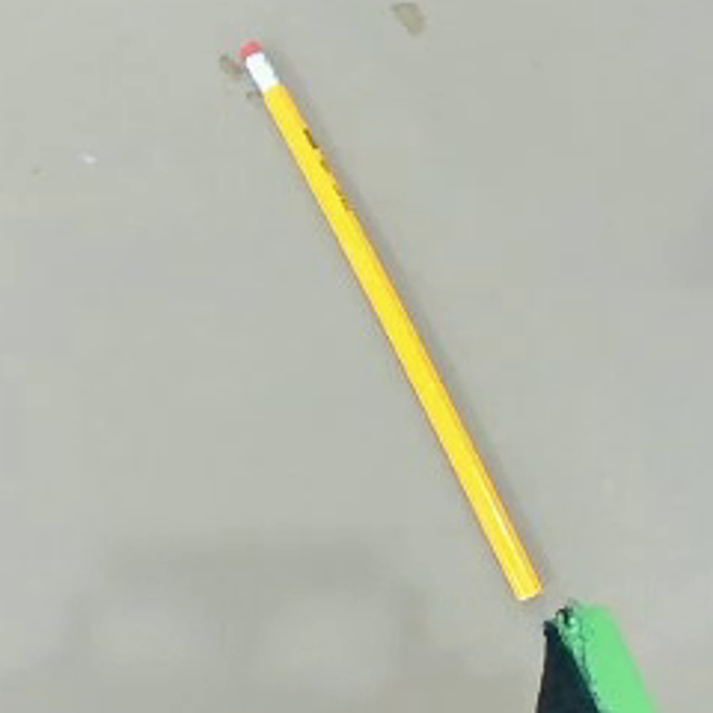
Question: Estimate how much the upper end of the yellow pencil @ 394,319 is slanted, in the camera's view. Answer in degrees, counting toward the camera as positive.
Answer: -10

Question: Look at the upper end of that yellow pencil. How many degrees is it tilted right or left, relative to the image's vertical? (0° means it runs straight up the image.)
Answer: left by 27 deg

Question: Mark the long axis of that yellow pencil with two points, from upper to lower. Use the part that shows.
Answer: 248,46 and 531,596

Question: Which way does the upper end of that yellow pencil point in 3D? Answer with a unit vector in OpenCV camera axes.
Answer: (-0.45, -0.88, 0.14)

